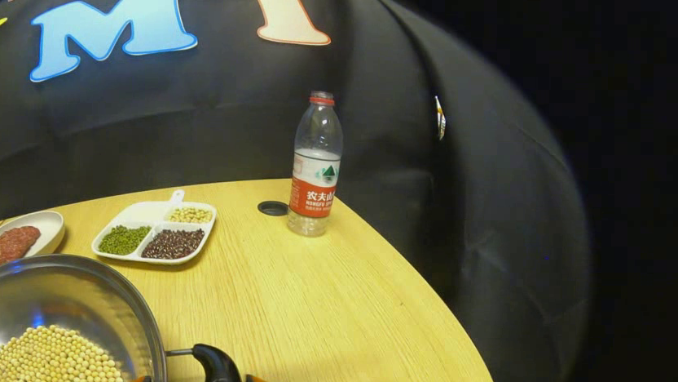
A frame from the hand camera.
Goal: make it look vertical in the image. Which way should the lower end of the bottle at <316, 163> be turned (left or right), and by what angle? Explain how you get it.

Ends: lower <303, 235>; upper <322, 91>
Result: Turn it 8 degrees right.

